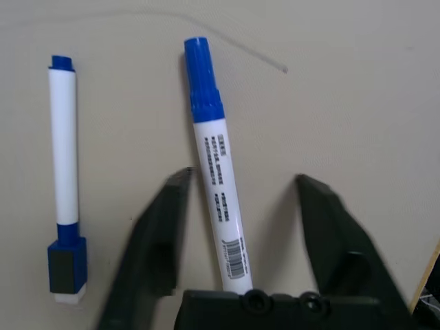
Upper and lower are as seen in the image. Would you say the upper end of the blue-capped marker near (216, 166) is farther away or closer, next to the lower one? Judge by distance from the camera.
Closer
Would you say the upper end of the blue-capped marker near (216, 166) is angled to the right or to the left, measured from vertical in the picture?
Left
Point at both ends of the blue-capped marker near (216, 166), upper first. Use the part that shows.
(193, 38) and (239, 294)
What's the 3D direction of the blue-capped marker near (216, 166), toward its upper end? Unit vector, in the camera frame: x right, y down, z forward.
(-0.17, -0.97, -0.19)
